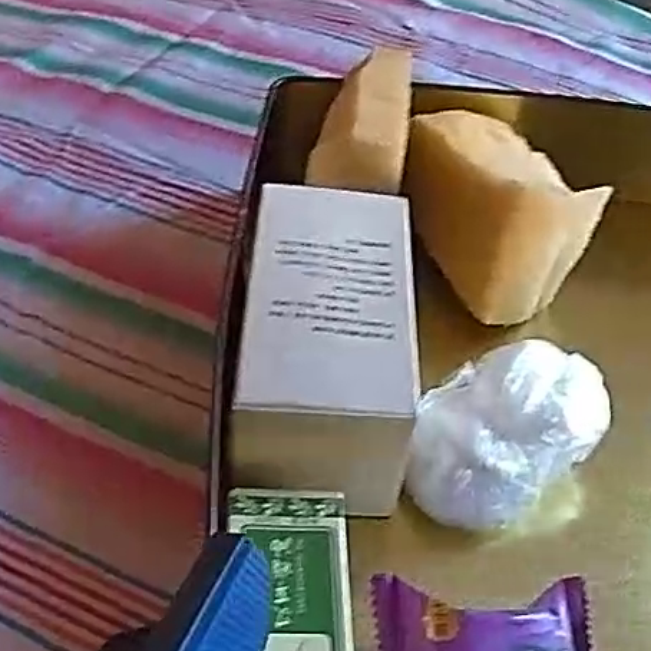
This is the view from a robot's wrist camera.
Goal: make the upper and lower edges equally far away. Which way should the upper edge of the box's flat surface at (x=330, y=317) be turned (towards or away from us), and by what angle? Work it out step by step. Normal (right, down, forward): x=0.08, y=-0.69, z=-0.72
Result: Turn it towards us by 44°
